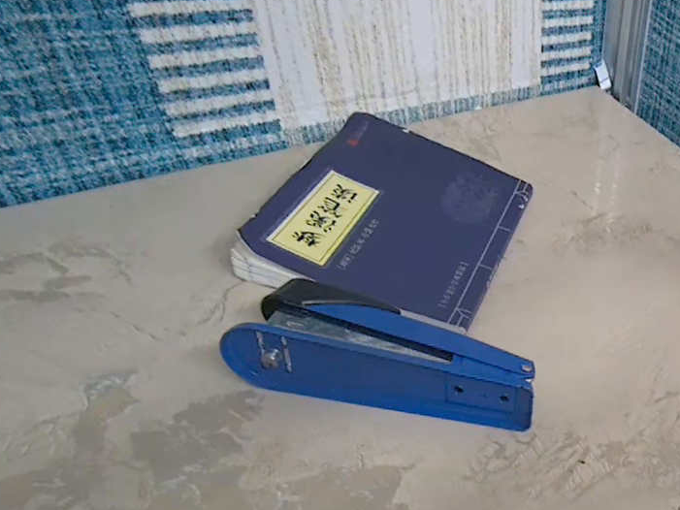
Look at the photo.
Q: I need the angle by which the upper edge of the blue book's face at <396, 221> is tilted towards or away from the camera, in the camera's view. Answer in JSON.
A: {"direction": "away", "degrees": 54}
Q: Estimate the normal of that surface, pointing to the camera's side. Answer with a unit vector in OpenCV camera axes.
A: [0.02, -0.78, -0.62]
